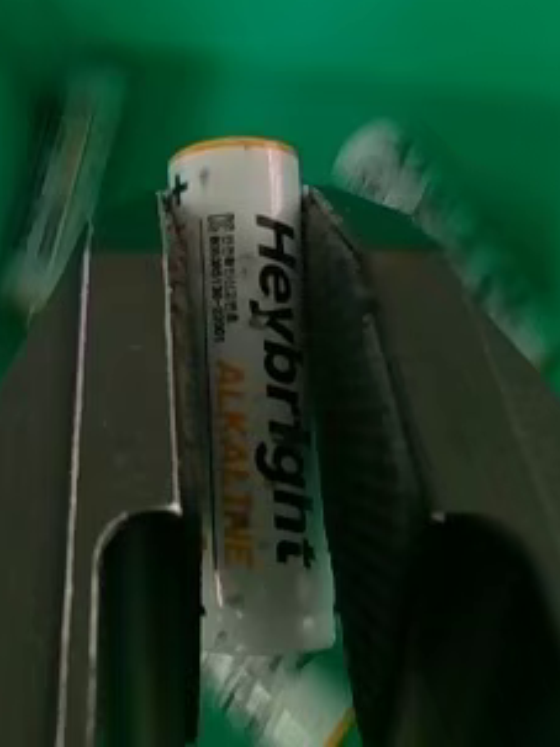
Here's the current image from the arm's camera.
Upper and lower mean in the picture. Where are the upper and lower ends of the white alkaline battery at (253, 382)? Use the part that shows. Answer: (231, 139) and (277, 653)
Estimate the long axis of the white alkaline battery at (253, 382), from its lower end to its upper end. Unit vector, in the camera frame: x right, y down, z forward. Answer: (-0.08, -0.99, 0.09)
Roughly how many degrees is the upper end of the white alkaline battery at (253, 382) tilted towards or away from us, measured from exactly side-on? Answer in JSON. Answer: {"direction": "away", "degrees": 5}
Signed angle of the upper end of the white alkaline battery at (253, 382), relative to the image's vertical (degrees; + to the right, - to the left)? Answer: -5
